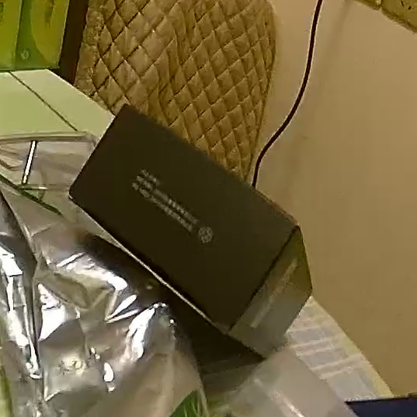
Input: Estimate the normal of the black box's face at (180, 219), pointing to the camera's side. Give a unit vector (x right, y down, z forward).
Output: [-0.16, -0.31, -0.94]
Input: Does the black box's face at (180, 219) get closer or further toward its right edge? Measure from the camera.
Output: Closer.
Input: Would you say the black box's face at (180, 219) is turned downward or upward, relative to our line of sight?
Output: Up.
